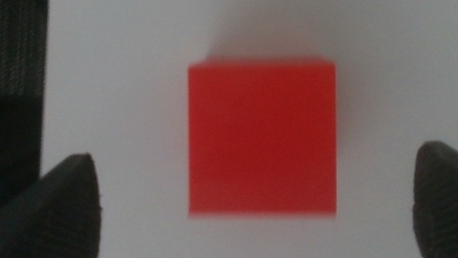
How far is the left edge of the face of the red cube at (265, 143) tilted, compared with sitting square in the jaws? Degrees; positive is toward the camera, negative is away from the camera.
-4

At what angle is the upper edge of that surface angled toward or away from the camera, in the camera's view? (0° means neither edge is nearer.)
7 deg toward the camera

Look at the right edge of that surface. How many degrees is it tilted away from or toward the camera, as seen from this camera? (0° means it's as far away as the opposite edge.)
2 deg toward the camera

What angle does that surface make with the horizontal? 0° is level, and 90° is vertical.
3 deg

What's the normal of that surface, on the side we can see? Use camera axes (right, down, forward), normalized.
[-0.11, 0.09, -0.99]

